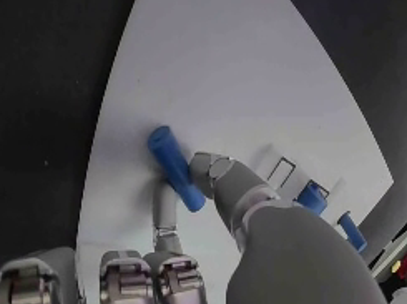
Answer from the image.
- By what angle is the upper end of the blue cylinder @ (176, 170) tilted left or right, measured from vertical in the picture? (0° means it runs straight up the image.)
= 27 degrees left
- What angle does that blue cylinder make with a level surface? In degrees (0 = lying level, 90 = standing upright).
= 3 degrees
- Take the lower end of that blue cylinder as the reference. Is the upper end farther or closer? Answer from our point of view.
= Closer
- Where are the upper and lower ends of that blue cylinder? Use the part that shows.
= (156, 130) and (196, 210)
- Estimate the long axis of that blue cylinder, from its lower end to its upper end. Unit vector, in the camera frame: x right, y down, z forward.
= (-0.35, -0.74, -0.57)
